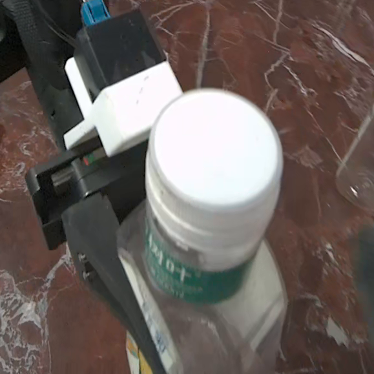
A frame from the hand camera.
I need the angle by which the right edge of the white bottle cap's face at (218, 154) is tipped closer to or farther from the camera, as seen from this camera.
8 degrees farther
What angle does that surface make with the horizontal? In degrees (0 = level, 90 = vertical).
9 degrees
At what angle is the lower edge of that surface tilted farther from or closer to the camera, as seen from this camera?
26 degrees closer
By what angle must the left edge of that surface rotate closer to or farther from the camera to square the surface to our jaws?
0 degrees
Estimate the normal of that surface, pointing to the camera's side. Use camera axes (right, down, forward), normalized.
(0.06, -0.37, -0.93)
